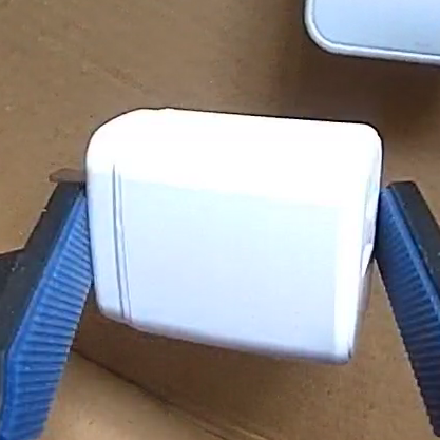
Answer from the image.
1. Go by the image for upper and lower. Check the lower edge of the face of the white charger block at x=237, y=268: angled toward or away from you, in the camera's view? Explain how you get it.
Normal (right, down, forward): x=-0.24, y=0.28, z=-0.93
Result: away
